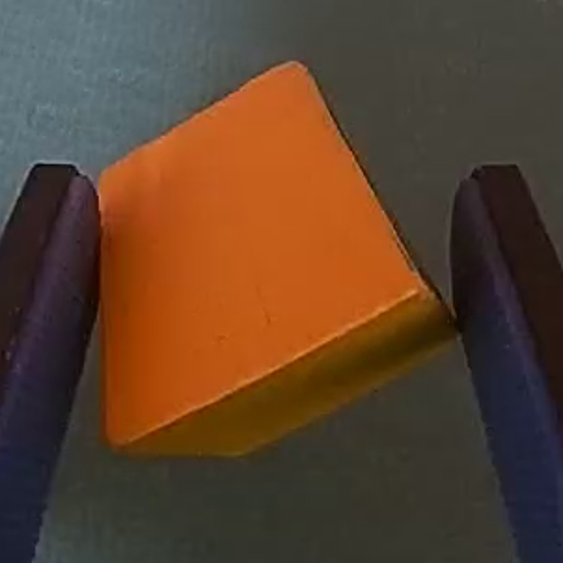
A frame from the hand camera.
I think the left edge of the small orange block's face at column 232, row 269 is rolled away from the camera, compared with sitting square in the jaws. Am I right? yes
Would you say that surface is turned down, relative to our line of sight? no
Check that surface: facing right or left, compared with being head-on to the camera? left
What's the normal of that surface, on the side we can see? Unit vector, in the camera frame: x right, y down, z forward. (-0.49, -0.52, -0.70)
